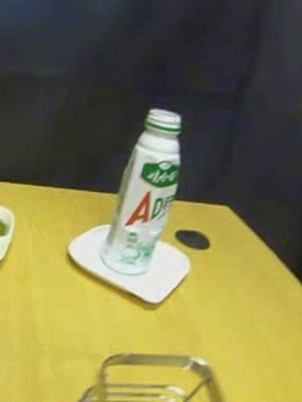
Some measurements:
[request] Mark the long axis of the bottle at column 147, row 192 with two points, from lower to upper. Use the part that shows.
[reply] column 120, row 273 and column 165, row 110
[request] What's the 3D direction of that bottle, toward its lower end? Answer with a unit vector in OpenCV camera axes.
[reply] [-0.25, 0.91, 0.33]
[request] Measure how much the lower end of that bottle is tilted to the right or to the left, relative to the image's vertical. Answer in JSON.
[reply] {"direction": "left", "degrees": 15}
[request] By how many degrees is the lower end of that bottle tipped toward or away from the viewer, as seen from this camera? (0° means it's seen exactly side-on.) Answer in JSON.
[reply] {"direction": "away", "degrees": 19}
